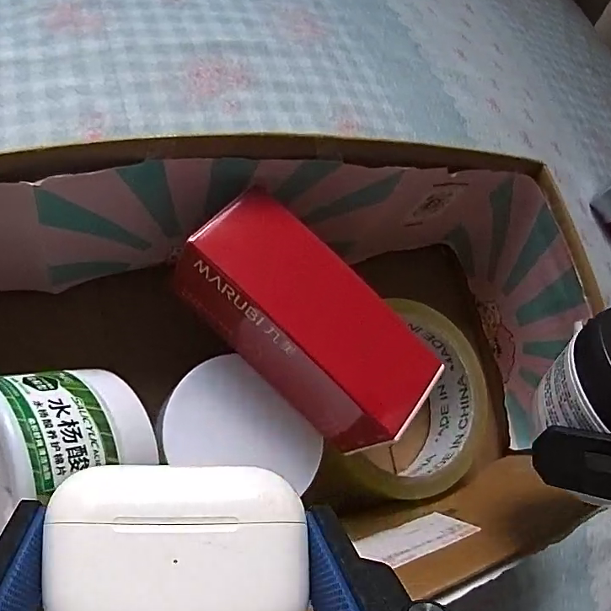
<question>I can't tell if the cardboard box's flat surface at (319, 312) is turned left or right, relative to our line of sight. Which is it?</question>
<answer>Right</answer>
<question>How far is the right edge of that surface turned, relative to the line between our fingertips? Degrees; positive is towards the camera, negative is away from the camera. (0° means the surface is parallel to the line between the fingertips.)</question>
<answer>-8</answer>
